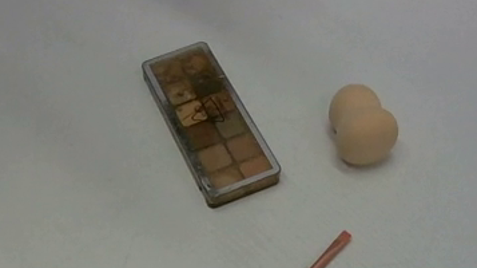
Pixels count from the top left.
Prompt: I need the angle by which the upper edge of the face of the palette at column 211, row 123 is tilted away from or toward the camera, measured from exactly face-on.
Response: 40 degrees away from the camera

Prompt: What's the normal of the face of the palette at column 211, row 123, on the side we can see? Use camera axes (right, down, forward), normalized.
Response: (0.01, -0.63, -0.78)

